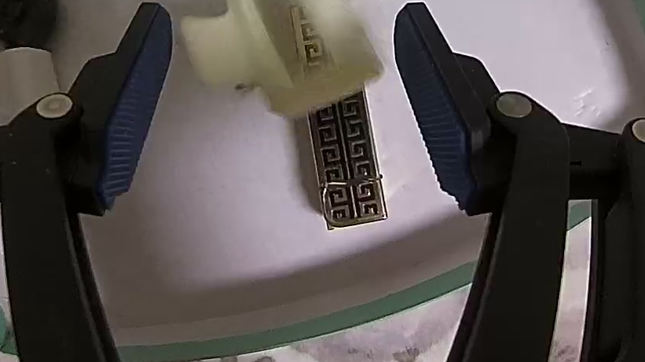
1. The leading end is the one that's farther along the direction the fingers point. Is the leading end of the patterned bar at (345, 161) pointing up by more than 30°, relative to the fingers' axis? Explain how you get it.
Ends: upper (333, 96); lower (357, 226)
Axis, lower to upper (right, down, forward): [-0.17, -0.97, -0.19]
Fingers: [-0.08, -0.76, 0.64]
Result: Yes.
